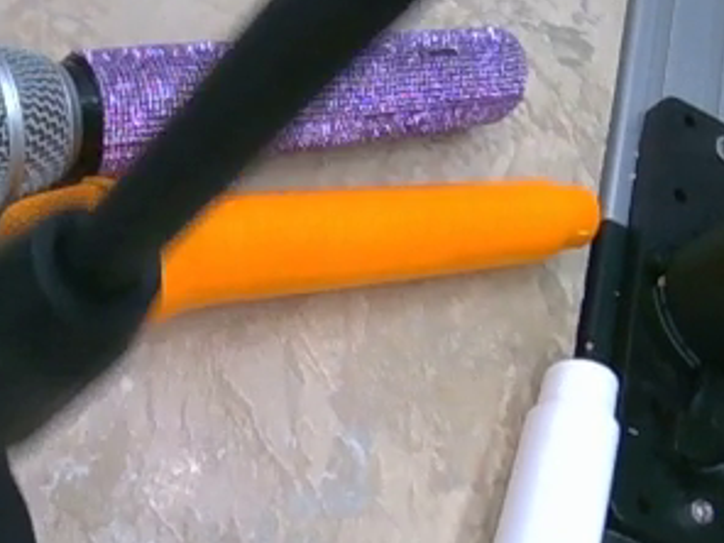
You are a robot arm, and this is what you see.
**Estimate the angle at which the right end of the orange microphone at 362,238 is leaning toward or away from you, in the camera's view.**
away by 43 degrees

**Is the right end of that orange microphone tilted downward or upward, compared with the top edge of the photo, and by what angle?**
up by 5 degrees

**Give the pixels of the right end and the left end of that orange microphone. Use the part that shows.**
598,216 and 149,258

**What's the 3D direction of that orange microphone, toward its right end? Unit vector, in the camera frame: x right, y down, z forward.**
(0.75, -0.07, 0.65)

